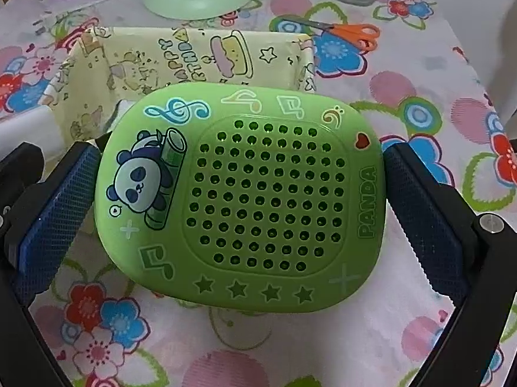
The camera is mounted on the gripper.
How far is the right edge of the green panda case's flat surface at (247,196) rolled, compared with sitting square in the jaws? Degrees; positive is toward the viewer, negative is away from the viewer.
0
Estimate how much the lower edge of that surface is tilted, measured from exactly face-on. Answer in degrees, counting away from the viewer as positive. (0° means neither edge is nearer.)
-10
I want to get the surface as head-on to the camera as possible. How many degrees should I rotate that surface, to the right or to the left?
turn it 1° to the left
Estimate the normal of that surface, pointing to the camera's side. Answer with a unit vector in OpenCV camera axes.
x=0.05, y=-0.18, z=-0.98
